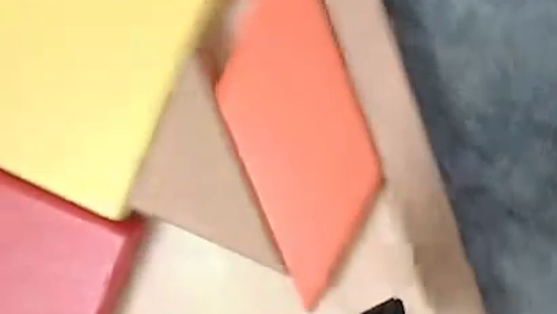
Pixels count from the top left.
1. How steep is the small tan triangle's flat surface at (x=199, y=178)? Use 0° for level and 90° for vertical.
1°
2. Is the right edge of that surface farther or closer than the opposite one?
Closer
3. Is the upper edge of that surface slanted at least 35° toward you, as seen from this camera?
No
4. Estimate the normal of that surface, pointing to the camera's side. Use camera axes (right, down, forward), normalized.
[-0.23, 0.19, -0.95]
